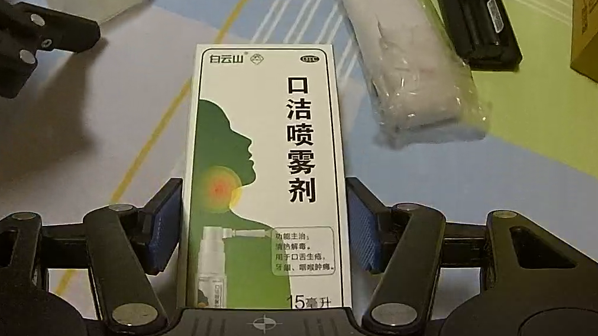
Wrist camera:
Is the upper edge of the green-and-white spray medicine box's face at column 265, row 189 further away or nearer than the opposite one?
Further away.
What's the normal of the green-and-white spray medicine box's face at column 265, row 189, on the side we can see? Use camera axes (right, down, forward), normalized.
x=0.06, y=-0.37, z=-0.93
